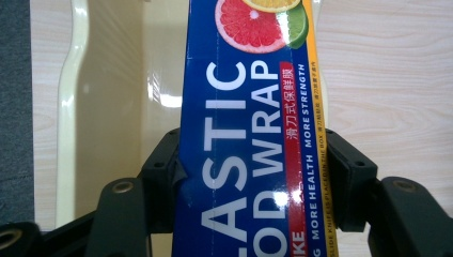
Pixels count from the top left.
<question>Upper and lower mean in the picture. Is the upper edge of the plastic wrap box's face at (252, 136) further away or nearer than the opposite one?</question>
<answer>further away</answer>
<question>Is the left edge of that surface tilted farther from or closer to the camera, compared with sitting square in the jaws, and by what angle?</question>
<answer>1 degree closer</answer>
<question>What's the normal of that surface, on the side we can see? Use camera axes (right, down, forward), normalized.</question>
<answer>[0.01, -0.27, -0.96]</answer>
